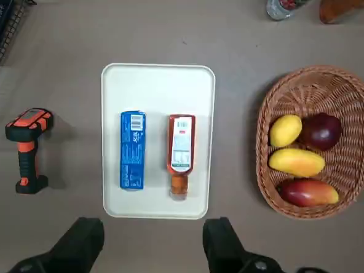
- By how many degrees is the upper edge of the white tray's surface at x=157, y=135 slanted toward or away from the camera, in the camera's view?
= 7° toward
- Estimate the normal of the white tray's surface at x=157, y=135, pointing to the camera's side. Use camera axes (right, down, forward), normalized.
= x=0.05, y=0.12, z=-0.99
